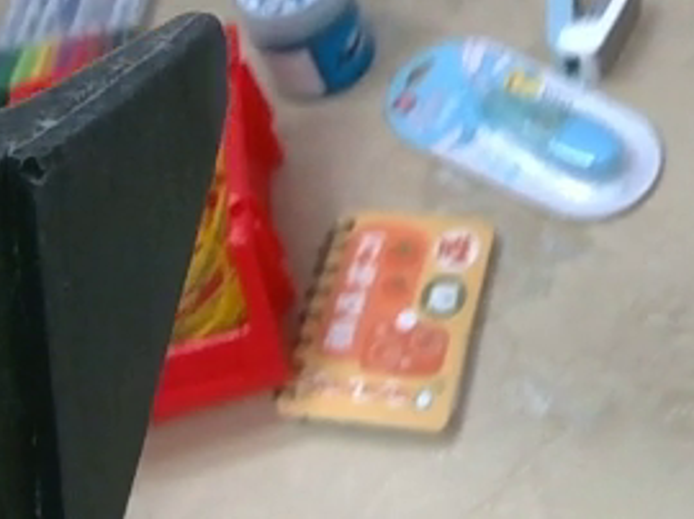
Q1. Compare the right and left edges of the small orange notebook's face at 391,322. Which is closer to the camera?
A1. right

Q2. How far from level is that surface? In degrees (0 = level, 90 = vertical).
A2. 3 deg

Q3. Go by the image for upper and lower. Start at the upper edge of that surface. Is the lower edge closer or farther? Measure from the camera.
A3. closer

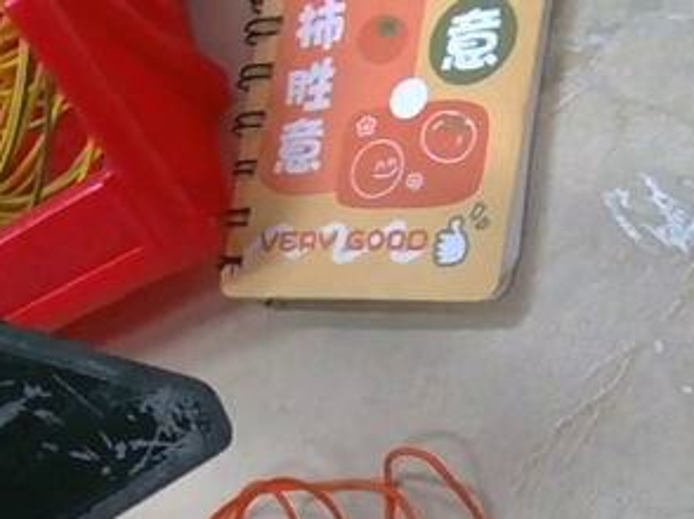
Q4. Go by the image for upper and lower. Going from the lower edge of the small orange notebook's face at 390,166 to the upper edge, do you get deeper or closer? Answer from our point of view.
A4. deeper

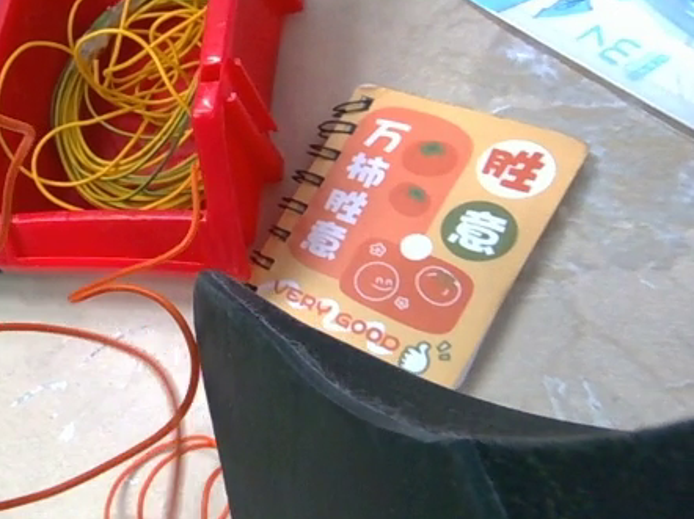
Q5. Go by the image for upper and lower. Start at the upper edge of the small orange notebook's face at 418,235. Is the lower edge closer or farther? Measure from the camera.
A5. closer

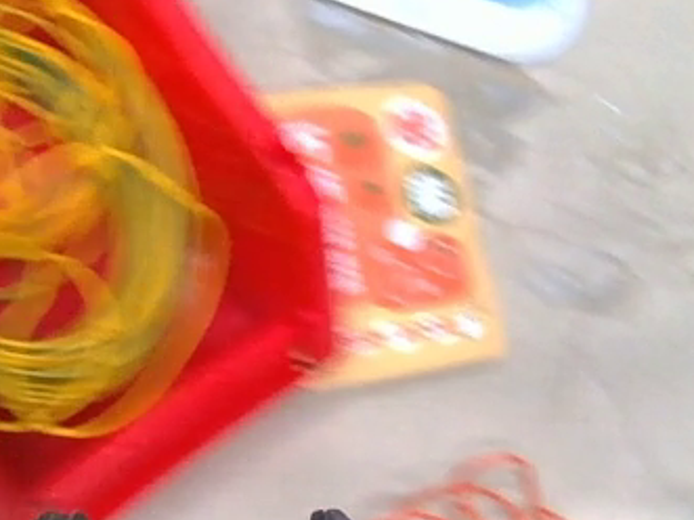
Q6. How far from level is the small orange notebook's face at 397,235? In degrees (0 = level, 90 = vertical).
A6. 3 deg

